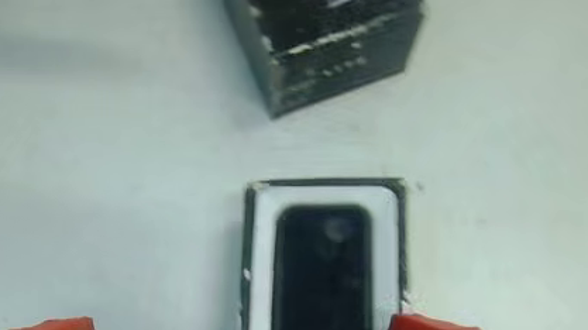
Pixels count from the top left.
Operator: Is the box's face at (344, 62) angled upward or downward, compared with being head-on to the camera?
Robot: downward
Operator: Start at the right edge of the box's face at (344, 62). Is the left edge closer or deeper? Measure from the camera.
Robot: closer
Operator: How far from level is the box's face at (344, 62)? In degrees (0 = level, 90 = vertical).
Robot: 89 degrees
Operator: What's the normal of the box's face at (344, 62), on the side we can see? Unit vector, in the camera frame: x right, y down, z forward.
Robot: x=0.40, y=0.73, z=-0.56
